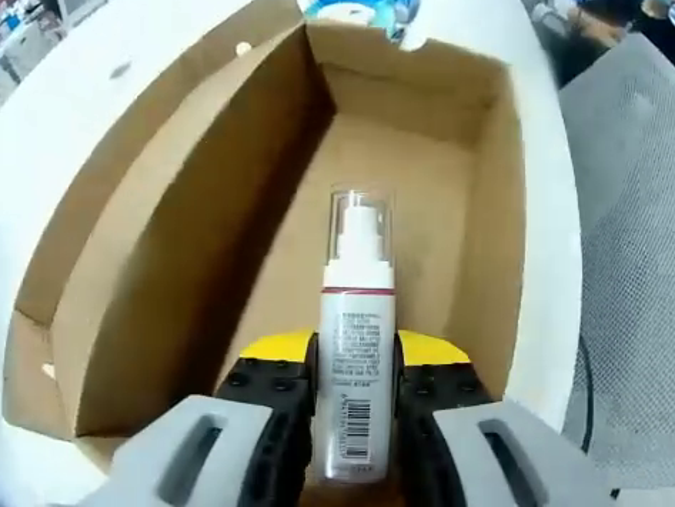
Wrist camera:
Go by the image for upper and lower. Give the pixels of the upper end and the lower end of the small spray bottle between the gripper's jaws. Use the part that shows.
<360, 191> and <351, 483>
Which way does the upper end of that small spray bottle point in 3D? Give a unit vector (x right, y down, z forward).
[0.05, -0.97, 0.24]
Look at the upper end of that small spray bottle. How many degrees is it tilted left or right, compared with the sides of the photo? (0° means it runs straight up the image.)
Right by 2 degrees
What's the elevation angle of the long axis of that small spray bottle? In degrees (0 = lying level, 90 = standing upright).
6 degrees
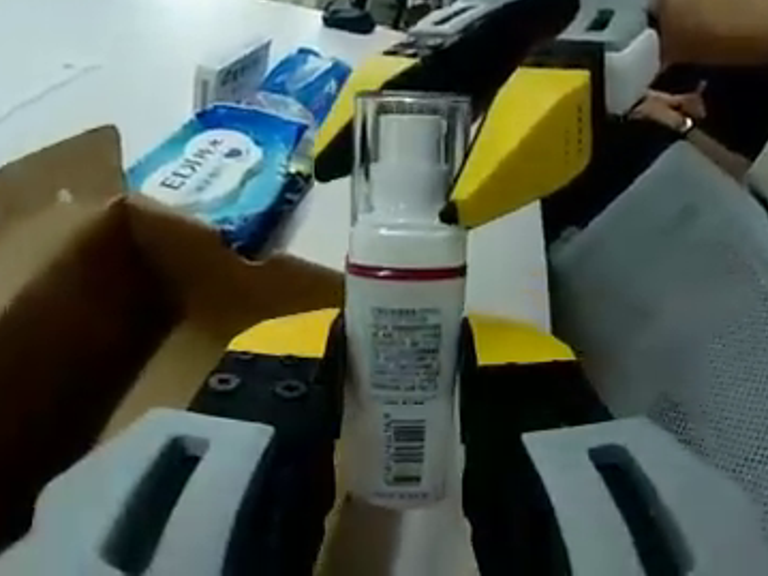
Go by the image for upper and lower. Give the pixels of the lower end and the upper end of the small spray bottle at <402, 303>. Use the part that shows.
<400, 508> and <404, 93>
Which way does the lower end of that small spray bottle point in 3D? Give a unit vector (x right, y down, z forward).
[-0.01, 0.99, 0.17]
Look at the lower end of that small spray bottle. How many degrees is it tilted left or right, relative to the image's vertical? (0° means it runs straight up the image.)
Left by 1 degree
